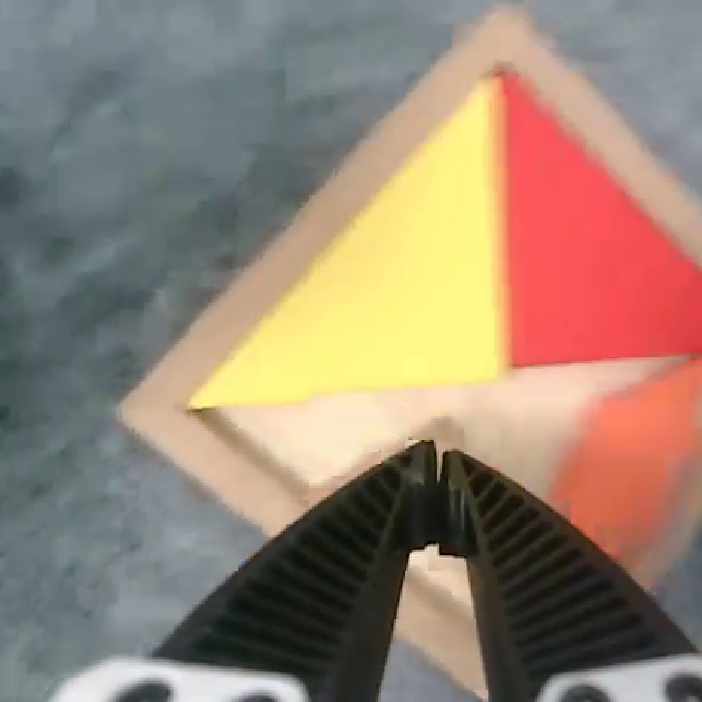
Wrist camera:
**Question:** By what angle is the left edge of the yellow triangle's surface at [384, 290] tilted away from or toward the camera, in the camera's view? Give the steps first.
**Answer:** Normal (right, down, forward): (-0.05, 0.03, -1.00)
Result: 0°

